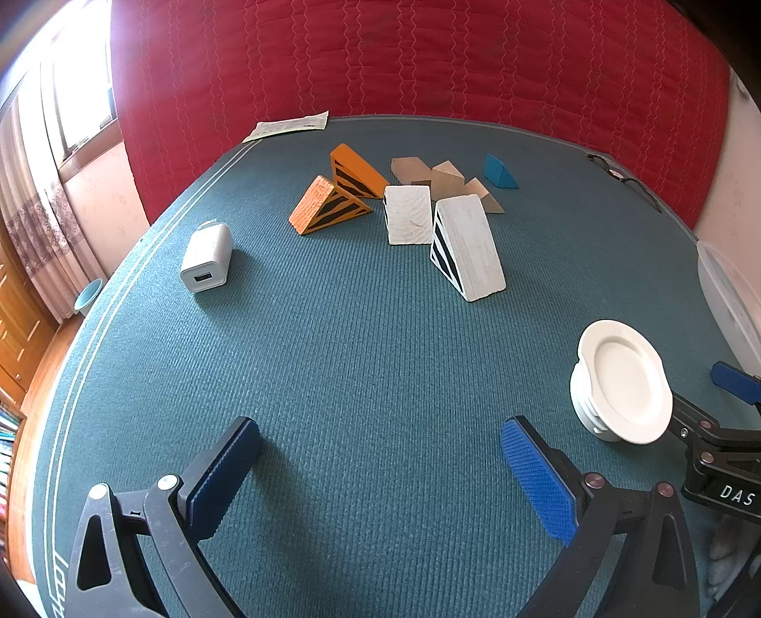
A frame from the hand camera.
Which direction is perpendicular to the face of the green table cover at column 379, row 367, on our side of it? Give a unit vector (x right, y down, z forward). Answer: (-0.02, -0.66, -0.75)
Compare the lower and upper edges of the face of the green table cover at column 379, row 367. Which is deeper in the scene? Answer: the upper edge
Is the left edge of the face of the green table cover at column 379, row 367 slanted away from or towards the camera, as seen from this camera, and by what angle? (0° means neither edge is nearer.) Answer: 1 deg away from the camera
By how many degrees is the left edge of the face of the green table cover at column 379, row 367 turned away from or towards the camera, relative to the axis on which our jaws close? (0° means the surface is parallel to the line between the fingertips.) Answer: 2 deg away from the camera
